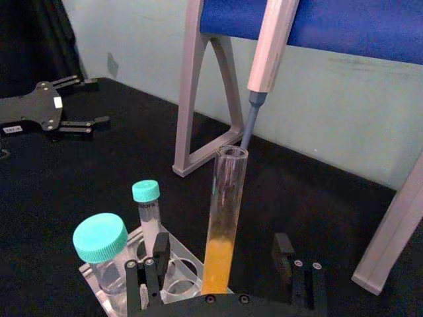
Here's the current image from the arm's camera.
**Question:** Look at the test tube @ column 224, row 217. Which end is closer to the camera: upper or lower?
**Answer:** the upper end

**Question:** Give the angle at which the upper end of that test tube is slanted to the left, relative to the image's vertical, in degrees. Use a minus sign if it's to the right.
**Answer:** -8

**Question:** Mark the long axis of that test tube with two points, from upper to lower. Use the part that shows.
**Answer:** column 233, row 145 and column 213, row 296

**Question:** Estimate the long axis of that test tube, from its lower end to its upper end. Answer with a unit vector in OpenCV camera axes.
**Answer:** [0.09, -0.90, -0.42]

